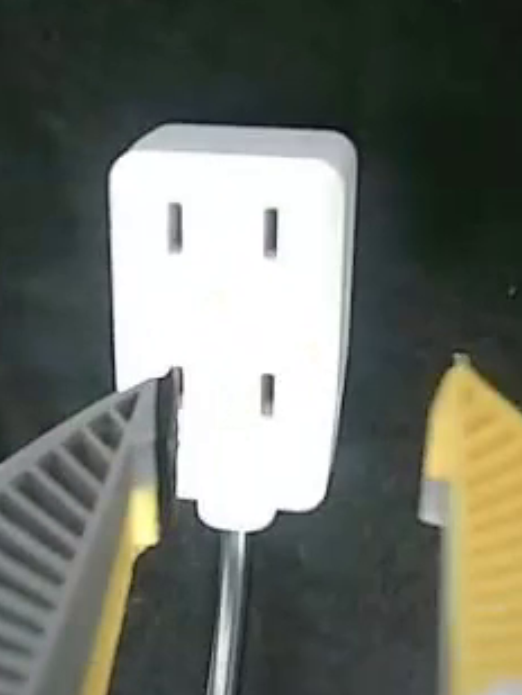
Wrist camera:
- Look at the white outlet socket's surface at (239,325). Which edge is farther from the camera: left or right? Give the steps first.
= Normal (right, down, forward): [-0.16, 0.39, -0.90]
Result: Left.
